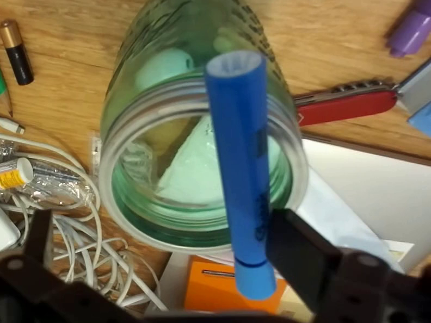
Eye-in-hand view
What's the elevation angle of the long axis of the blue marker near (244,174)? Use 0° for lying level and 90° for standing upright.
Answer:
6°
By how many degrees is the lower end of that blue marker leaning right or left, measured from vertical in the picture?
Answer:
right by 5°
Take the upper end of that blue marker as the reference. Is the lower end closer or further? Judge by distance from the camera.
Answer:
further
